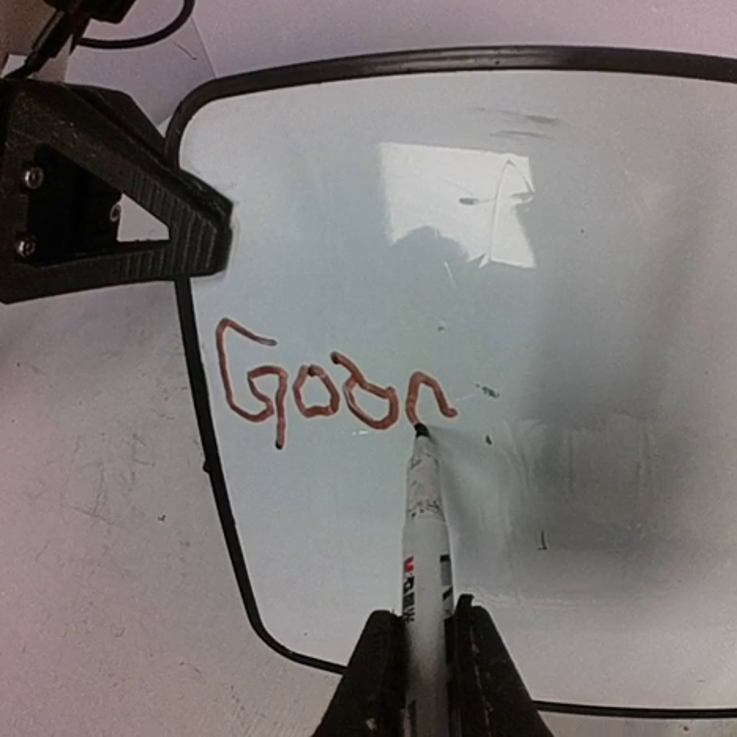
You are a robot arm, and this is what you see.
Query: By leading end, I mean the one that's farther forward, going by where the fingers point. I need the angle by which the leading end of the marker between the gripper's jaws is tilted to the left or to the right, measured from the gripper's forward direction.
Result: Left by 1°.
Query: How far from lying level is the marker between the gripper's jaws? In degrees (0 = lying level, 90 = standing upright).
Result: 25°.
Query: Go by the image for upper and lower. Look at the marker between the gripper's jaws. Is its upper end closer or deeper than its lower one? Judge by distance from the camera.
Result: Deeper.
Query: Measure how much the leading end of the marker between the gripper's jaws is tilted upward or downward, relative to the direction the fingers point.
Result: Down by 1°.
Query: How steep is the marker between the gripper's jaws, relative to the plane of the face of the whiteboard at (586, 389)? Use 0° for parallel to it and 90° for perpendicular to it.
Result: 74°.
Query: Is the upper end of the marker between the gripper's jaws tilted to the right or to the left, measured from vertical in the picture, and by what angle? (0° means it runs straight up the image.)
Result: Left by 1°.
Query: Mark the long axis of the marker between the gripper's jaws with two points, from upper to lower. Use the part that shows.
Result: (423, 423) and (429, 736)
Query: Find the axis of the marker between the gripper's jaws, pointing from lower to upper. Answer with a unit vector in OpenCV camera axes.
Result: (0.08, -0.45, 0.89)
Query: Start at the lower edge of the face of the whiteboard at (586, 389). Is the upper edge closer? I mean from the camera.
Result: Yes.
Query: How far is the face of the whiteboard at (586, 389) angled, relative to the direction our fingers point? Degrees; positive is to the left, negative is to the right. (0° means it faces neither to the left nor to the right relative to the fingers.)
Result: 14
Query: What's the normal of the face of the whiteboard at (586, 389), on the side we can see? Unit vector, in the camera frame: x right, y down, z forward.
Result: (-0.34, 0.36, -0.87)
